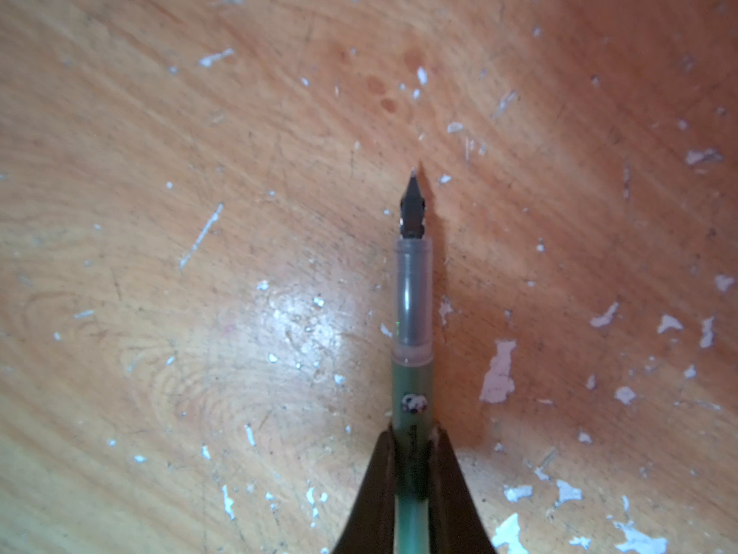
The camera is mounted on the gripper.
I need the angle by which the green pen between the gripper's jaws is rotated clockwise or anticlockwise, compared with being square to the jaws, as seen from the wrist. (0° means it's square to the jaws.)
0 degrees.

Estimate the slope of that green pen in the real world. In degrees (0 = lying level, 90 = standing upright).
7 degrees.

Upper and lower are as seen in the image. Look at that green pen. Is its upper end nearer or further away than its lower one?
Nearer.

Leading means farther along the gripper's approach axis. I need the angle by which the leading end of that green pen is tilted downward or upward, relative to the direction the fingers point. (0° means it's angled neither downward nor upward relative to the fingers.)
Up by 68 degrees.

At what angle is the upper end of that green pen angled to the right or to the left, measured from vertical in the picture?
0 degrees.

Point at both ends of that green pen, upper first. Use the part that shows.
(x=412, y=169) and (x=414, y=553)

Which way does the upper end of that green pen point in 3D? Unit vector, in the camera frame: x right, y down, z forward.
x=-0.02, y=-0.99, z=-0.11

